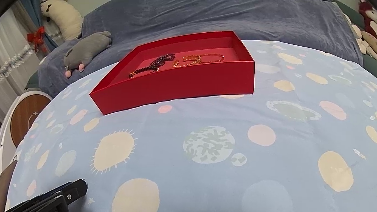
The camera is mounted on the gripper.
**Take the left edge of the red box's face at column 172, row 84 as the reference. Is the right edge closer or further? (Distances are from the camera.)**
Closer.

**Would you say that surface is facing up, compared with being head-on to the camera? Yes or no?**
No.

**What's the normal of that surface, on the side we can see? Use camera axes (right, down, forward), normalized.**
x=-0.09, y=0.61, z=-0.79

